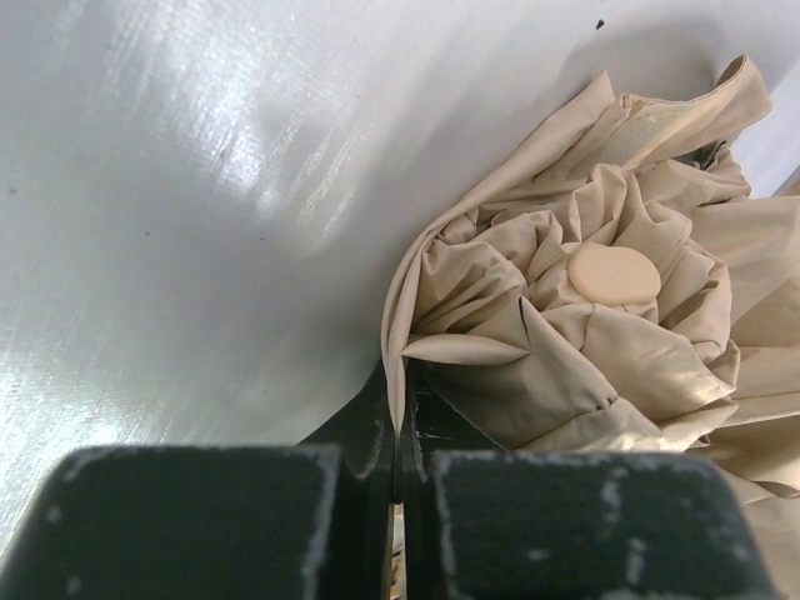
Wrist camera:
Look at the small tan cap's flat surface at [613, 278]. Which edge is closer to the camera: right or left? left
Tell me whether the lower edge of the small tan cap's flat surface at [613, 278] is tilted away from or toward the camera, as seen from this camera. toward
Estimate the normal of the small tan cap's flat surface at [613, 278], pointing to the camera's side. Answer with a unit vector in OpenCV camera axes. x=0.23, y=-0.46, z=-0.85
